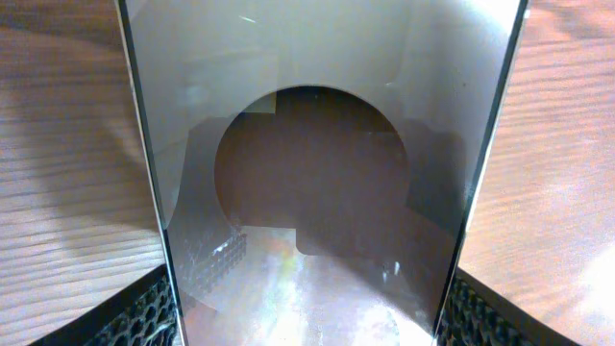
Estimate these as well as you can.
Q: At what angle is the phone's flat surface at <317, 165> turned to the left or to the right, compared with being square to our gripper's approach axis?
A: to the left by 1 degree
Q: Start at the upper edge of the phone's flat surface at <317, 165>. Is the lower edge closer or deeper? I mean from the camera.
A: deeper
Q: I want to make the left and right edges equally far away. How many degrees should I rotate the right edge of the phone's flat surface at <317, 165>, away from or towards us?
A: 0 degrees
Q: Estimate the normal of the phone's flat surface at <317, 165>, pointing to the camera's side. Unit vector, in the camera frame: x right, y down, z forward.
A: x=-0.04, y=0.42, z=-0.91
